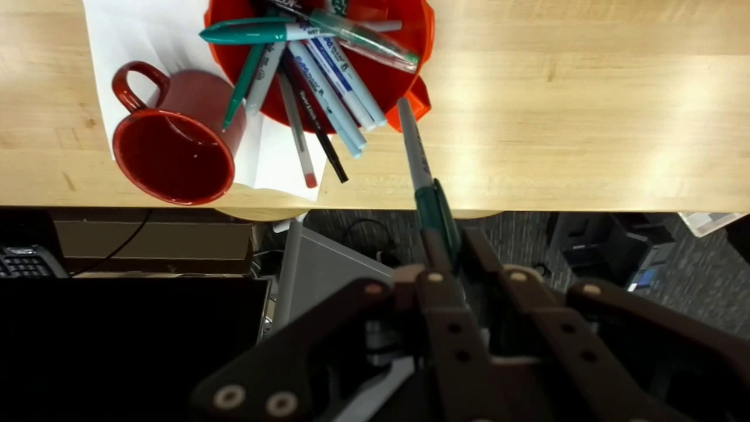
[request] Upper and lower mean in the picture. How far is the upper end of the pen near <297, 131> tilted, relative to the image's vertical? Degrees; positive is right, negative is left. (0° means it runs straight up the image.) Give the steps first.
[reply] Ends: upper <282, 72>; lower <312, 188>
Result: -15
